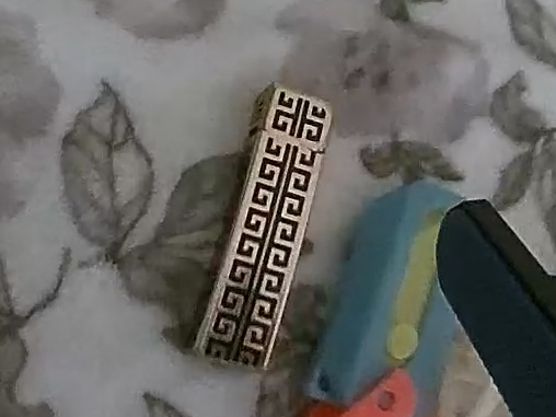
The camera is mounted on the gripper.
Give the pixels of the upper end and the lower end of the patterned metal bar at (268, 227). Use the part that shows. (299, 89) and (234, 363)
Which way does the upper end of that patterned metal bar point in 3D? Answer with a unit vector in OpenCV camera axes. (0.21, -0.95, 0.23)
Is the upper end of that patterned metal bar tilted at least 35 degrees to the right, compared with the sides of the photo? Nope.
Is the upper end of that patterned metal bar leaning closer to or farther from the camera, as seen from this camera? Farther.
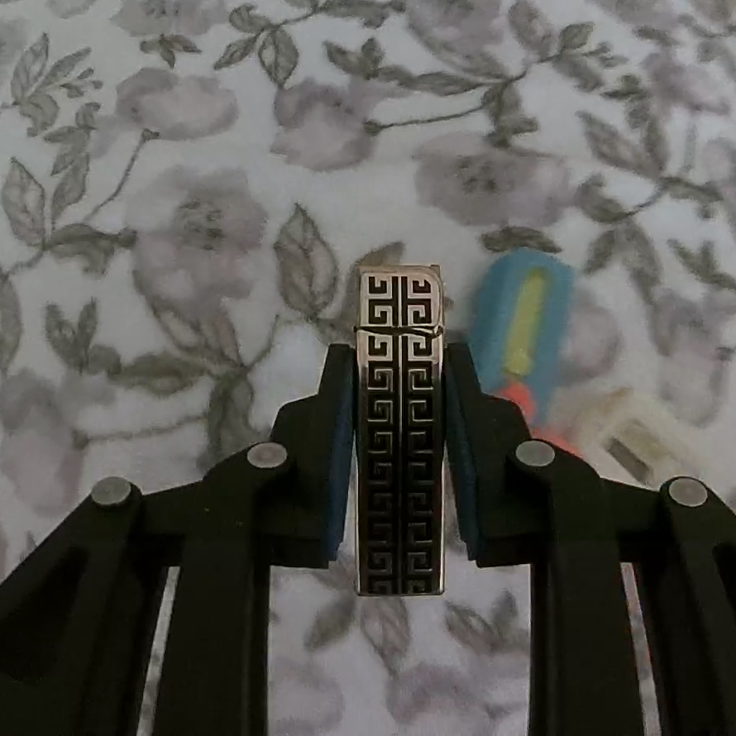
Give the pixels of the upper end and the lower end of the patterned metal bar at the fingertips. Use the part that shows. (398, 265) and (402, 594)
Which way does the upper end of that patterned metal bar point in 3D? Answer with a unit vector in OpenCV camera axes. (-0.01, -1.00, -0.02)
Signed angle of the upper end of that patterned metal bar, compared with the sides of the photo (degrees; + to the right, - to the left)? -1
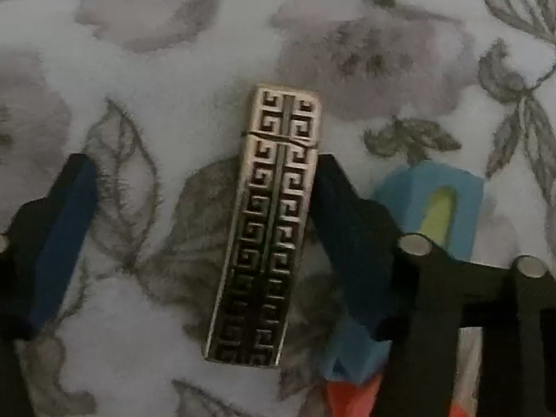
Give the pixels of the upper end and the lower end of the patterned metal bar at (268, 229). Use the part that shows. (288, 87) and (240, 367)
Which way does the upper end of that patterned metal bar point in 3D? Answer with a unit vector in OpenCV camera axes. (0.14, -0.99, 0.05)
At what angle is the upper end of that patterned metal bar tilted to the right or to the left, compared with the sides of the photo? Right by 10 degrees.
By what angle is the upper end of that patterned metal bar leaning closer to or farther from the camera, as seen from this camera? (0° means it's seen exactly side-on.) 0 degrees.
